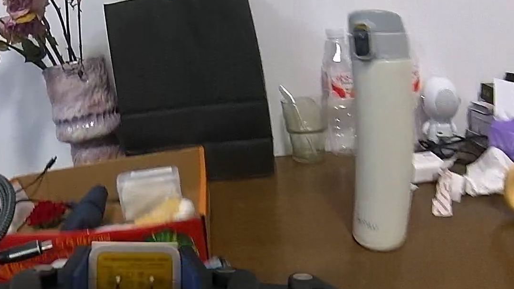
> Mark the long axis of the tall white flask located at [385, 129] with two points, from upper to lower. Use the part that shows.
[374, 9] and [378, 250]
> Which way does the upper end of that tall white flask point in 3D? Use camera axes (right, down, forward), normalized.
x=-0.12, y=-0.95, z=-0.30
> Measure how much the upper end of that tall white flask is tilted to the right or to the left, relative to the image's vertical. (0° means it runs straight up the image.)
Left by 1 deg
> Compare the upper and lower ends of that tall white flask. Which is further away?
Lower
